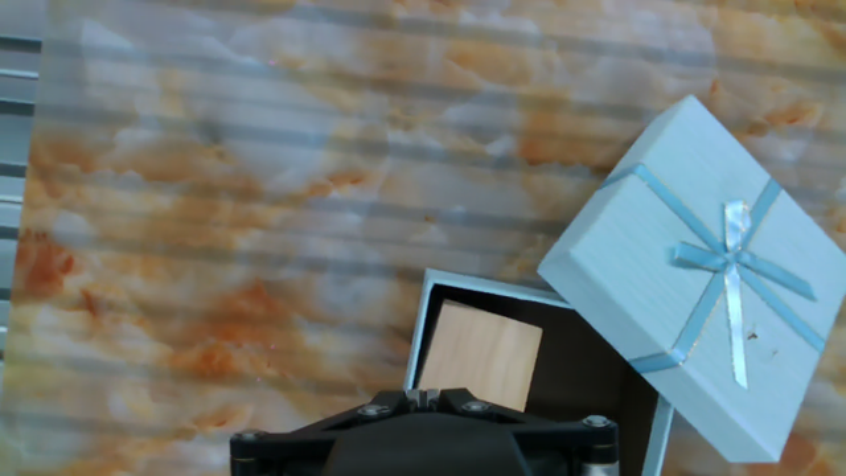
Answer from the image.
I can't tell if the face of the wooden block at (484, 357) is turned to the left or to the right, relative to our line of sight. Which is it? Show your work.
Normal (right, down, forward): (0.10, -0.21, -0.97)
Result: Right.
